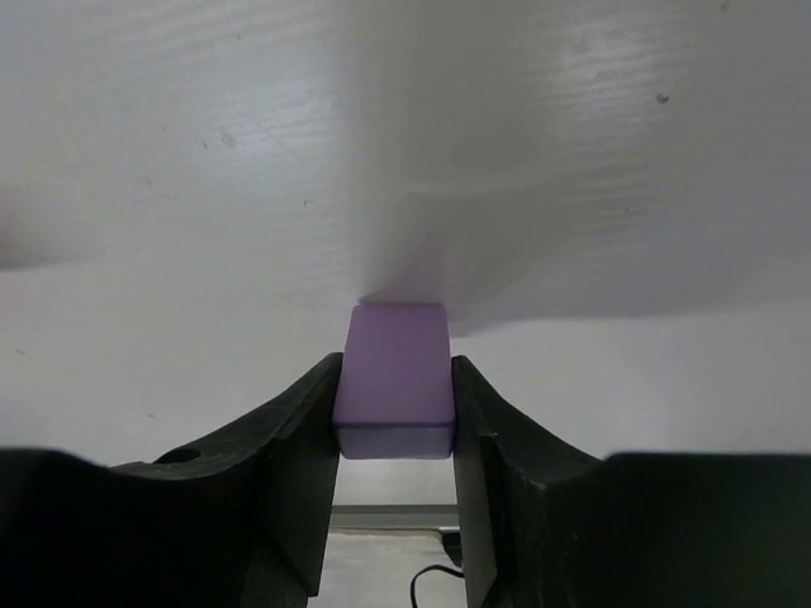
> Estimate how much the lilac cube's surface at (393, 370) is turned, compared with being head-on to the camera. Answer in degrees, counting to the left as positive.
2
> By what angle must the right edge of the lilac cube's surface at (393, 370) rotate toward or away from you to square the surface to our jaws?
0°
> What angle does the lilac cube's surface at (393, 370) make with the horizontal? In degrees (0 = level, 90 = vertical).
76°
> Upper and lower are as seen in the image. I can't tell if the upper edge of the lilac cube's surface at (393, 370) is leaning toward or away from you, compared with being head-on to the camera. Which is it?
away
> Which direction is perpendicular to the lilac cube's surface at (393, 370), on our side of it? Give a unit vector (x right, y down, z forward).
[-0.01, -0.80, -0.60]
